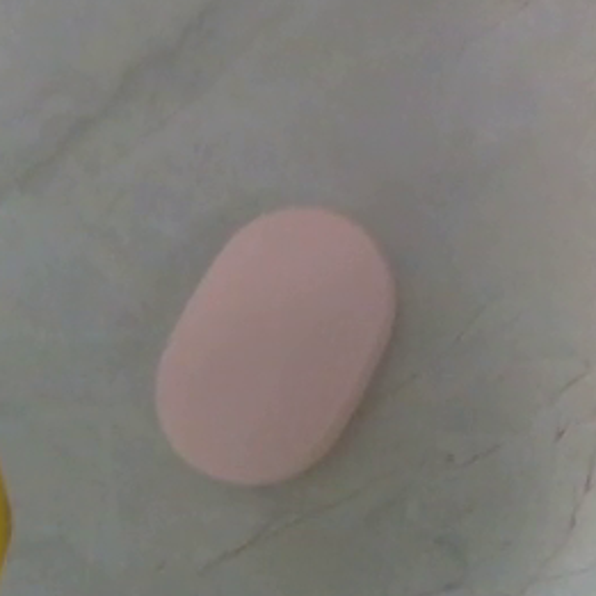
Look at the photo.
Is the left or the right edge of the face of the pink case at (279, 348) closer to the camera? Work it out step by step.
Normal (right, down, forward): (-0.15, -0.16, -0.97)
Result: the right edge
